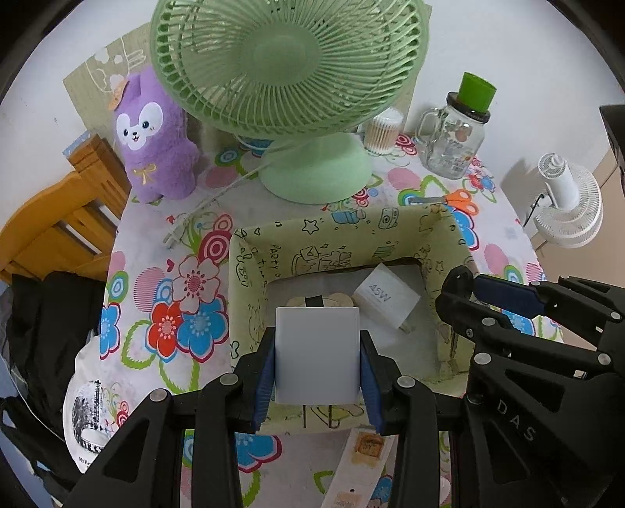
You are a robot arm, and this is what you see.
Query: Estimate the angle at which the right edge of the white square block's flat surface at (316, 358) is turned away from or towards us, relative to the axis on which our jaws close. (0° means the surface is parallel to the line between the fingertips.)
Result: 1 degree away
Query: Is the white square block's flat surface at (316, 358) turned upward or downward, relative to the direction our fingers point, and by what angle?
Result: 32 degrees up
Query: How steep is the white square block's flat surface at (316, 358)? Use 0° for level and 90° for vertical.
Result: 8 degrees
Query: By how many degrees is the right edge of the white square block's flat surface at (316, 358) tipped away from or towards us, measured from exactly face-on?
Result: 2 degrees away
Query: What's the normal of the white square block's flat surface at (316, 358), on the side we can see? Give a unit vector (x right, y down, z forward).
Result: (0.02, -0.36, -0.93)
